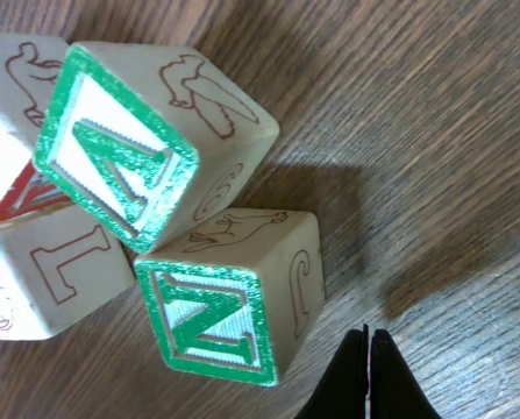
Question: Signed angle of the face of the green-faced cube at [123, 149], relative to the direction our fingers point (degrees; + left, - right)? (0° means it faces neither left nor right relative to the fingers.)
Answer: 14

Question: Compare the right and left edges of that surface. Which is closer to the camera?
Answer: Right.

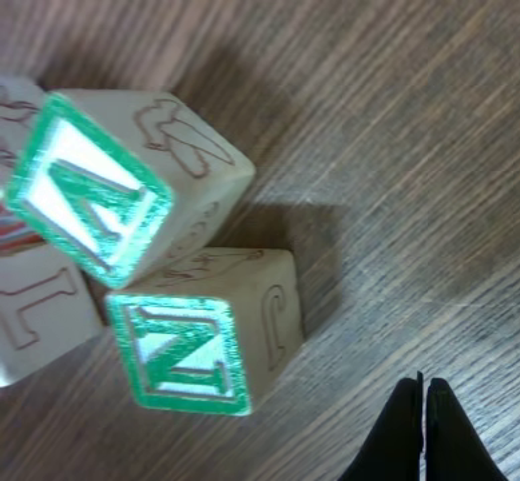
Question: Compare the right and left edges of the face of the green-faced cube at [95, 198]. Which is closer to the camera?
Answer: Right.

